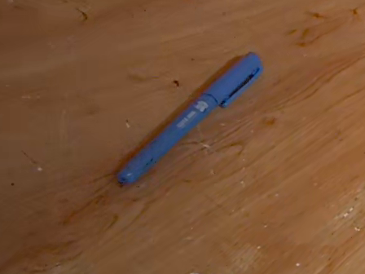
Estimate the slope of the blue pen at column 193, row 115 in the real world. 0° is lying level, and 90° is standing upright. 1 degree
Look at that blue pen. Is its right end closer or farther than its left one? Farther
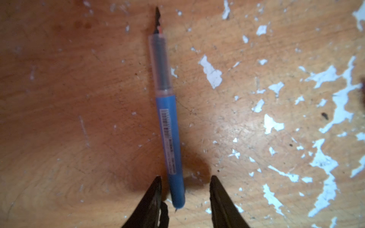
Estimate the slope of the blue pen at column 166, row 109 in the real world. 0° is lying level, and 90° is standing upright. 4 degrees
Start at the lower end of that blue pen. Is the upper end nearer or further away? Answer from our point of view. Nearer
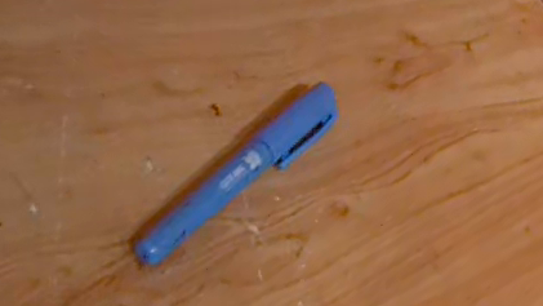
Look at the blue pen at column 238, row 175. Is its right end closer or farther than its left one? Farther
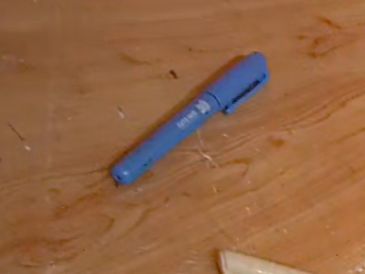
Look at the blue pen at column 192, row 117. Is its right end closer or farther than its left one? Farther
